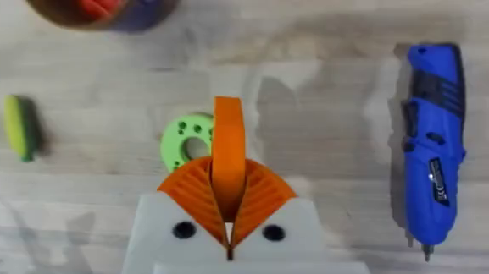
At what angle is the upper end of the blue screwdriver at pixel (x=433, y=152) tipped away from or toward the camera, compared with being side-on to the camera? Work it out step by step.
Ends: upper (x=440, y=42); lower (x=426, y=261)
Axis, lower to upper (right, down, forward): (-0.03, -0.99, -0.12)
Result: Toward the camera by 10 degrees.
